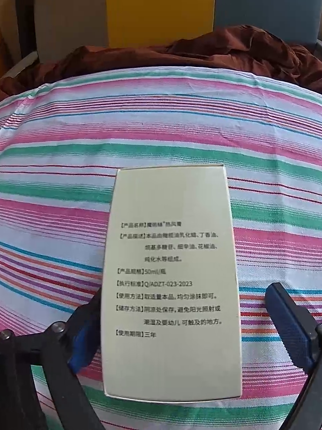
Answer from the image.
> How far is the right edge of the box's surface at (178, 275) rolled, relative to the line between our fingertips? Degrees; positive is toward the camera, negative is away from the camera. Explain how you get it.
Normal (right, down, forward): (-0.13, -0.41, -0.90)
Line between the fingertips: (0.99, 0.00, -0.14)
Result: 0
